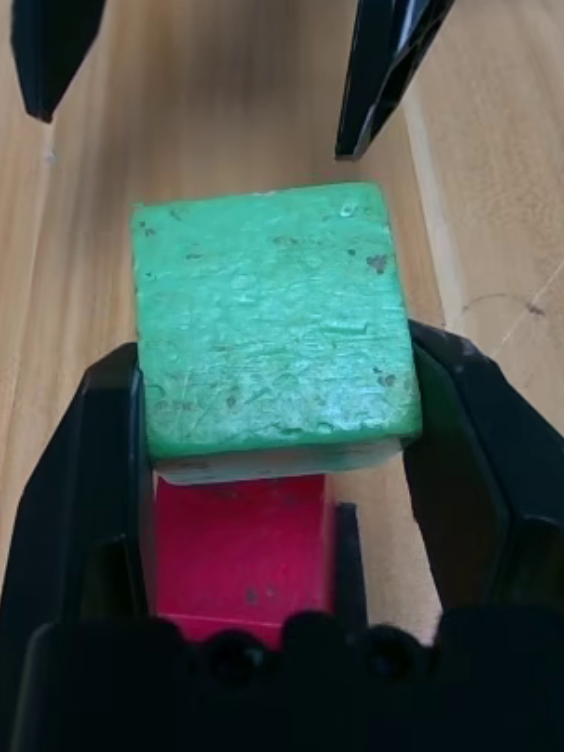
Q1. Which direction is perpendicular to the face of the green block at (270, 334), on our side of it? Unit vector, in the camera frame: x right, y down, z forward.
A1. (0.04, -0.25, -0.97)

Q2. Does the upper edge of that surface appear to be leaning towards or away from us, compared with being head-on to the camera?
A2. away

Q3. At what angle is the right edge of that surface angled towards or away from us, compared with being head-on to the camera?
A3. 1 deg away

